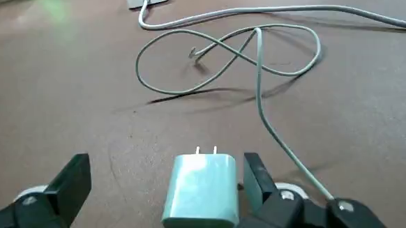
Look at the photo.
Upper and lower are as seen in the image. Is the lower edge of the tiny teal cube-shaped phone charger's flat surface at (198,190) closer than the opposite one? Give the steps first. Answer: Normal (right, down, forward): x=-0.15, y=-0.68, z=-0.71
Result: Yes.
